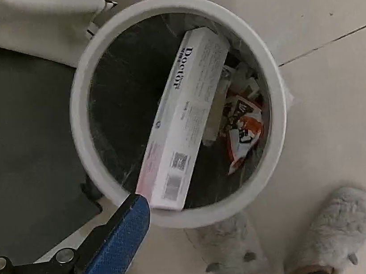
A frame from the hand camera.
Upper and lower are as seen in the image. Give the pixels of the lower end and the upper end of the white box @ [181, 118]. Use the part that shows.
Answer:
[158, 209] and [210, 29]
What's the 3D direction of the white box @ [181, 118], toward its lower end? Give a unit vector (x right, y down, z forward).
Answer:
[-0.27, 0.96, -0.03]
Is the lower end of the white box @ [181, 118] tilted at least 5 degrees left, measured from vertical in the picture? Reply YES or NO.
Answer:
YES
